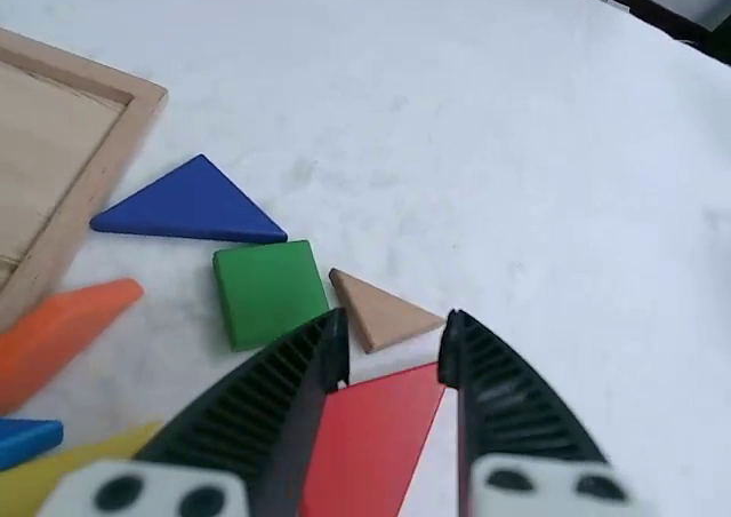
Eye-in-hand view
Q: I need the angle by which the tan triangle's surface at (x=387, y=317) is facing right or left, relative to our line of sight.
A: Right by 25°
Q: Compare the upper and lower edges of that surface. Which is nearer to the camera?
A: The lower edge
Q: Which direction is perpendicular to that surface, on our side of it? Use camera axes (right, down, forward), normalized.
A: (0.37, -0.30, -0.88)
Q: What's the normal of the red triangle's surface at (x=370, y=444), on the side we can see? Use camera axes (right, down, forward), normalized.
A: (0.29, -0.39, -0.87)
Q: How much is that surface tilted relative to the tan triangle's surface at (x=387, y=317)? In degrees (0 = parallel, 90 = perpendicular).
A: 7°
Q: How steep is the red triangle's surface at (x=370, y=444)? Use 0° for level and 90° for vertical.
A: 3°
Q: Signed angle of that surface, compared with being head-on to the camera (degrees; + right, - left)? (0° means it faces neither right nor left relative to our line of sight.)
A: 17
